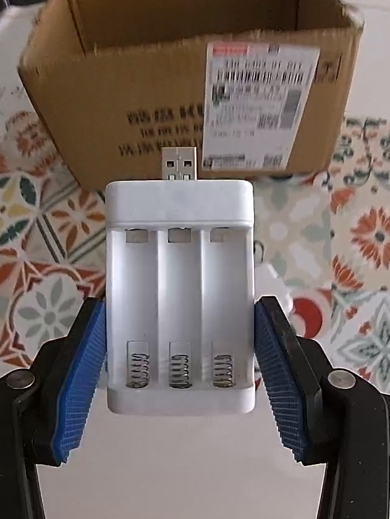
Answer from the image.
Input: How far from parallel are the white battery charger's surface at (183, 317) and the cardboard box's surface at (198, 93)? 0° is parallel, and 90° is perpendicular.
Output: 72°.
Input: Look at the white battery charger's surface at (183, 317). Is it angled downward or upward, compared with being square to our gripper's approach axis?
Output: Up.
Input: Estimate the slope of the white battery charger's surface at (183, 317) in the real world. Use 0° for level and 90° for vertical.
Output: 18°.
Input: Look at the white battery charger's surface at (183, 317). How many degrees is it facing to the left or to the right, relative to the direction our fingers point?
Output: 2° left.
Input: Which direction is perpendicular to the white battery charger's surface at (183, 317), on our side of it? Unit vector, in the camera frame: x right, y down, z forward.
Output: (0.02, -0.11, -0.99)
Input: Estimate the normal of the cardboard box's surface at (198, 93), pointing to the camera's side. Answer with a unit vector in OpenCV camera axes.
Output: (0.04, 0.91, -0.42)
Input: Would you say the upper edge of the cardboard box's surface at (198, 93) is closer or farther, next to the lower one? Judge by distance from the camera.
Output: Closer.
